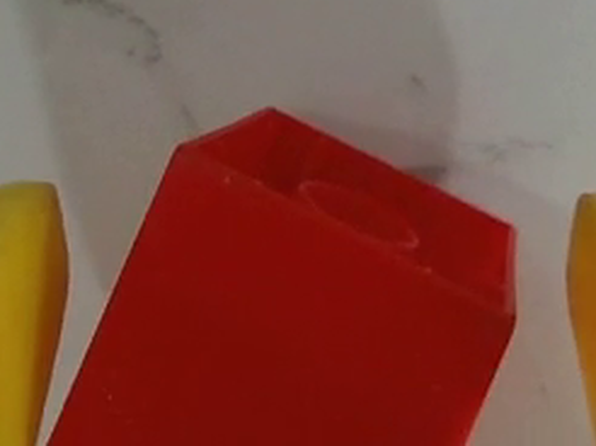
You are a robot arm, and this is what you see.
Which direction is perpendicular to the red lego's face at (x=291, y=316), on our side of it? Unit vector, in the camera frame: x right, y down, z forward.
(-0.16, 0.23, -0.96)
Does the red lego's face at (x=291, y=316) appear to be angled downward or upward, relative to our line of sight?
downward
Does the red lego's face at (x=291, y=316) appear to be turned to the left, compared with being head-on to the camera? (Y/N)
Y
